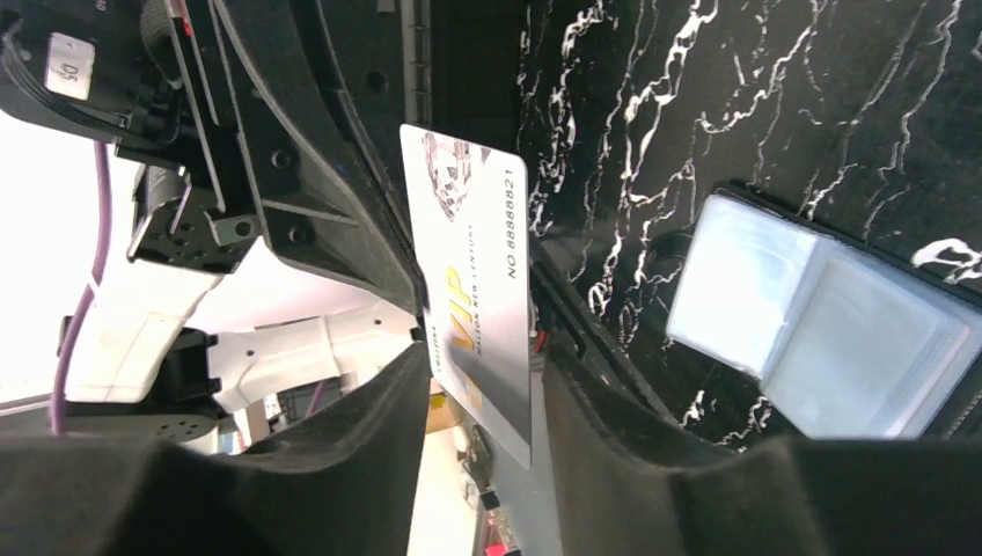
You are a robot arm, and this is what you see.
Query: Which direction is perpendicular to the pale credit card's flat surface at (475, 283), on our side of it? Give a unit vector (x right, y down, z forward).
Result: (-0.79, 0.31, -0.52)
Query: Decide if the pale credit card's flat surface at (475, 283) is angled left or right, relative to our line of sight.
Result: left
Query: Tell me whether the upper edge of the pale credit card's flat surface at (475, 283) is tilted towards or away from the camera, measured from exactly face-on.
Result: towards
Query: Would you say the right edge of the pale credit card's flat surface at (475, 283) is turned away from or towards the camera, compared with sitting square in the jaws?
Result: towards
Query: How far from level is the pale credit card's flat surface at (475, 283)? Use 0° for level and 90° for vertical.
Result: 15 deg
